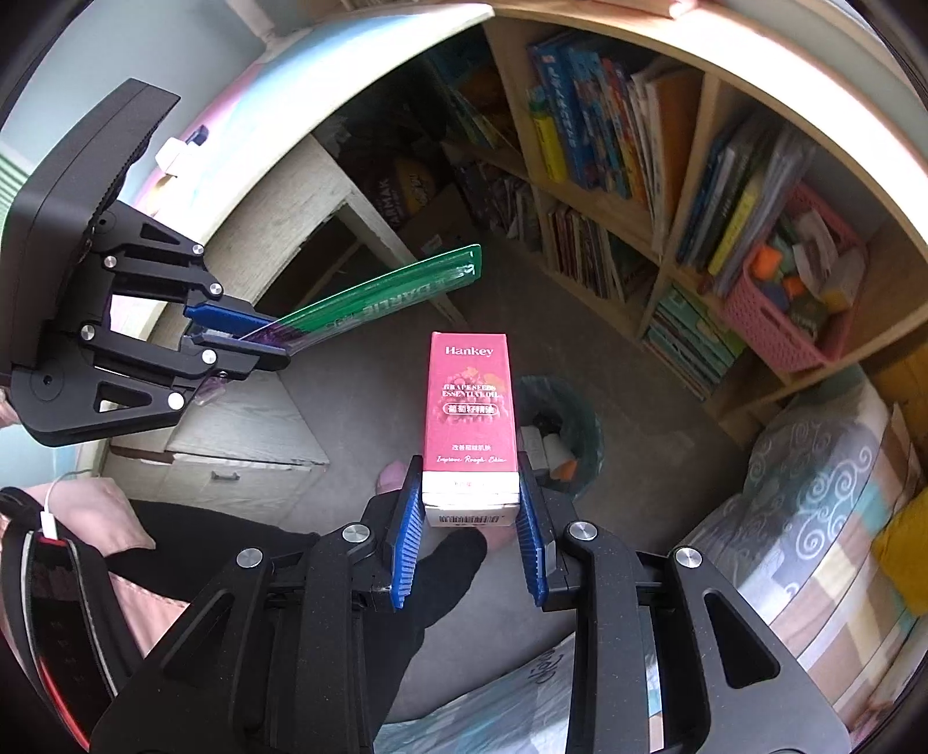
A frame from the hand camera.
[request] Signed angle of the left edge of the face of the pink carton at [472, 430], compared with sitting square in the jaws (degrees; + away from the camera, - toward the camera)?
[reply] -1
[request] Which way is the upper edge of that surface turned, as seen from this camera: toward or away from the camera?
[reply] Away.
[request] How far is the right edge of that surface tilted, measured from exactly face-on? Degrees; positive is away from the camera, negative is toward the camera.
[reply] 2
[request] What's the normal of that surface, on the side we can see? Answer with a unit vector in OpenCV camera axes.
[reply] x=0.01, y=-0.56, z=-0.83
